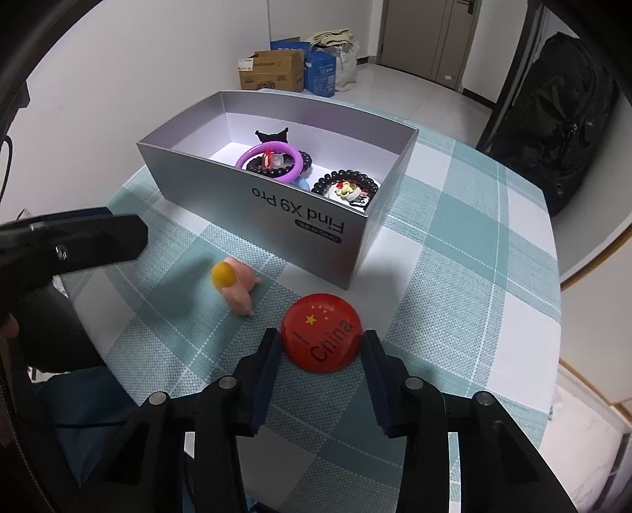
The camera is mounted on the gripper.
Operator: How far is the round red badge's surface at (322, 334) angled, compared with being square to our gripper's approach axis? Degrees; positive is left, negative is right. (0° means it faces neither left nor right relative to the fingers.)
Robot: -4
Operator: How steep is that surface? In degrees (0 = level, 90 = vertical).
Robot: 10 degrees.
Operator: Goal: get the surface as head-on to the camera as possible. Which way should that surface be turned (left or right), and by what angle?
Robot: Turn it left by 4 degrees.
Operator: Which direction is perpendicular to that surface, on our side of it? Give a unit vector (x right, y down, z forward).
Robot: [0.05, -0.39, -0.92]
